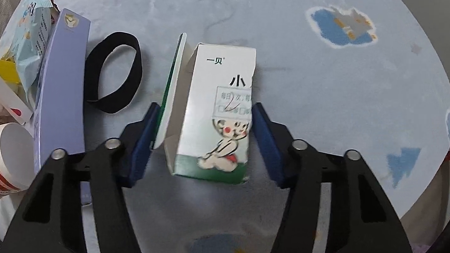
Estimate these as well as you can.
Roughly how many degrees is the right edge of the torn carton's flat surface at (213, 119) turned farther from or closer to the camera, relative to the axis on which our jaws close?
2° closer
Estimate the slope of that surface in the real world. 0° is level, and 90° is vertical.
5°
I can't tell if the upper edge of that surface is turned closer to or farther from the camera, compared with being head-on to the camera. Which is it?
Farther
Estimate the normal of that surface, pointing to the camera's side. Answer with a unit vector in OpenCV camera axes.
x=0.07, y=-0.15, z=-0.99
